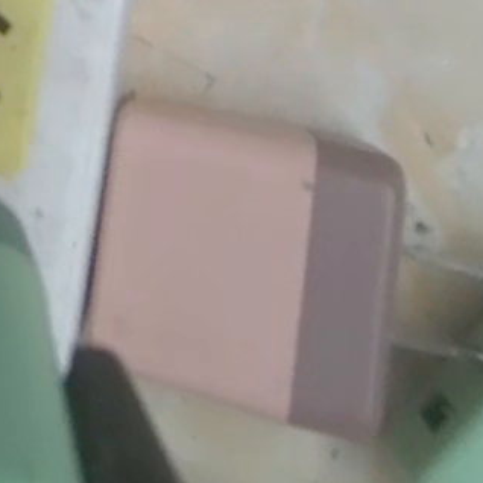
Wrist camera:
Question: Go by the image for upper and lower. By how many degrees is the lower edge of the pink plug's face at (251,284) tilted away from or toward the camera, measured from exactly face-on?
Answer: 13 degrees away.

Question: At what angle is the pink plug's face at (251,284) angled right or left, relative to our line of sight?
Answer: 1 degree right.

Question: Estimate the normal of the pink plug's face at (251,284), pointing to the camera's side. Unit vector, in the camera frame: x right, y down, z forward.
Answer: (0.02, 0.19, -0.98)

